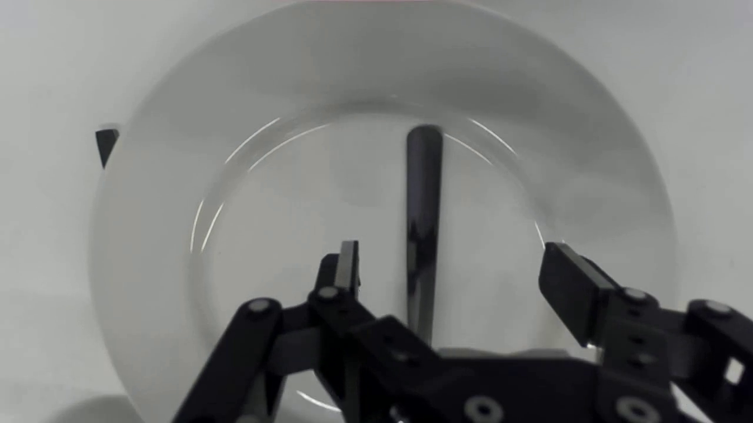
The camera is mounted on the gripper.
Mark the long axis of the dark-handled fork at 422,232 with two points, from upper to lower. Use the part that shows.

423,125 and 420,343

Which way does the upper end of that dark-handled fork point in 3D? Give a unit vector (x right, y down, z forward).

x=-0.01, y=-0.98, z=-0.20

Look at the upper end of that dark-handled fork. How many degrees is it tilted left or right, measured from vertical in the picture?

1 deg right

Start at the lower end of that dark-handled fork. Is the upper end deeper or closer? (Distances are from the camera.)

closer

